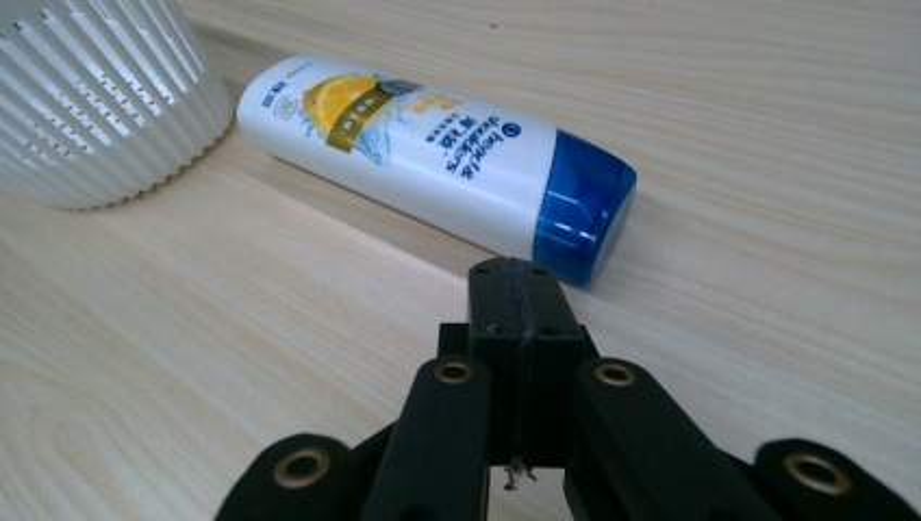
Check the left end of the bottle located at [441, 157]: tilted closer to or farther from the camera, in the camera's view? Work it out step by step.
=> Ends: left [245, 81]; right [621, 227]
Axis, right to left (right, down, forward): [-0.84, -0.40, 0.36]
Result: Farther
